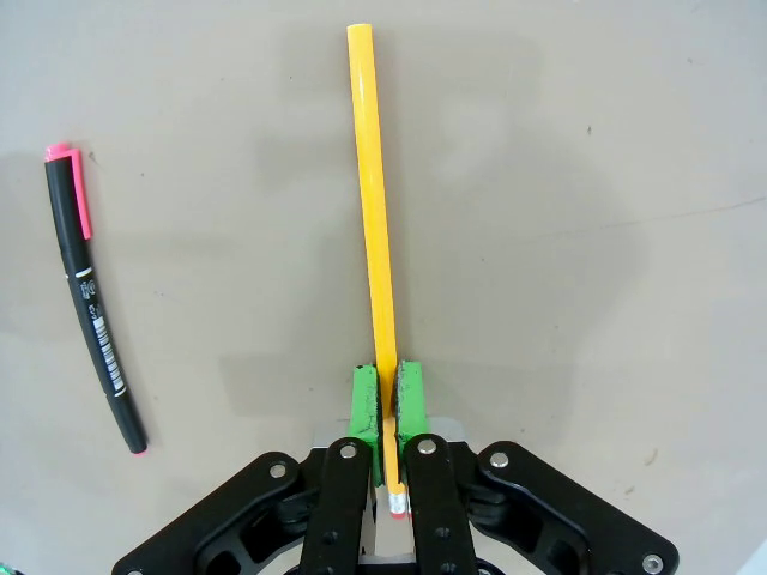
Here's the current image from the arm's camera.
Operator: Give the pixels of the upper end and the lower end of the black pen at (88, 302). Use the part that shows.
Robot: (58, 144) and (141, 452)
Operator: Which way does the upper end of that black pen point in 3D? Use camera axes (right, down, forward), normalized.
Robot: (-0.04, -0.93, -0.35)
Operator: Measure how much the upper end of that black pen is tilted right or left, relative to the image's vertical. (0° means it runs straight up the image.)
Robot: left by 15 degrees
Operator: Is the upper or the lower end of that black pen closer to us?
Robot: the upper end
